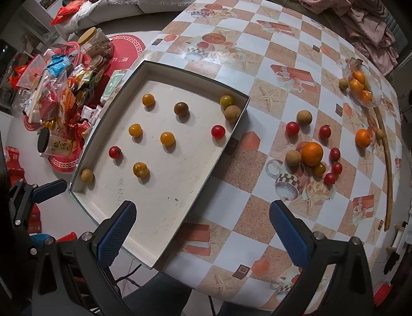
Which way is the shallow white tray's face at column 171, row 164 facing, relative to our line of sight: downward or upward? Up.
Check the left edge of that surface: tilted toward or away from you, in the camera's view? Away.
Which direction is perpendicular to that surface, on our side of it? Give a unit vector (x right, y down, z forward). x=-0.08, y=-0.18, z=-0.98
